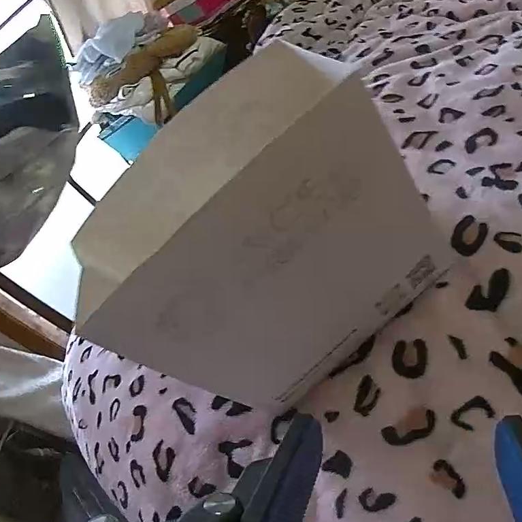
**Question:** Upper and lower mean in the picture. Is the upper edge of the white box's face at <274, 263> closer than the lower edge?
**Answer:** Yep

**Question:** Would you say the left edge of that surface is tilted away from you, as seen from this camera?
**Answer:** Nope

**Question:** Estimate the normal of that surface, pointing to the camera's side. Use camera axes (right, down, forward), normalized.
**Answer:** x=0.36, y=0.56, z=-0.75

